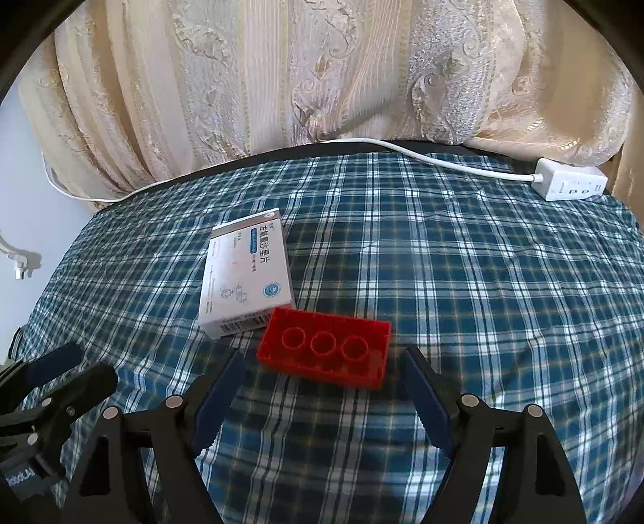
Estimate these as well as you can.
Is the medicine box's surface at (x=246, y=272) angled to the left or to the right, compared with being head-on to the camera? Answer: left
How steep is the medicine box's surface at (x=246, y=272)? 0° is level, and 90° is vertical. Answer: 1°
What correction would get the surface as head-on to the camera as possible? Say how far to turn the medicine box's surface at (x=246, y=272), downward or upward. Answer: turn it 43° down
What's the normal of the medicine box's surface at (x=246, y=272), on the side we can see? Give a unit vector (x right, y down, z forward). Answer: [-0.15, -0.67, -0.73]
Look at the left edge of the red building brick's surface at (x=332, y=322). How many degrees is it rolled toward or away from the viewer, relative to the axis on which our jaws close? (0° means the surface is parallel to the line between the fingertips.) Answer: 12° away
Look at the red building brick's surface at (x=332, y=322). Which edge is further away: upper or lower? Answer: upper
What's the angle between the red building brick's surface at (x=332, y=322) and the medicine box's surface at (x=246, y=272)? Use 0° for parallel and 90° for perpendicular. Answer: 9°
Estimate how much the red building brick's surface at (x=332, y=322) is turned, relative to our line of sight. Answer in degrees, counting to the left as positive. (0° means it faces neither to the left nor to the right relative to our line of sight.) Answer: 10
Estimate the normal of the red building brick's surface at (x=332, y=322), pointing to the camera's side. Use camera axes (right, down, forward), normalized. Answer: [-0.20, -0.55, -0.81]
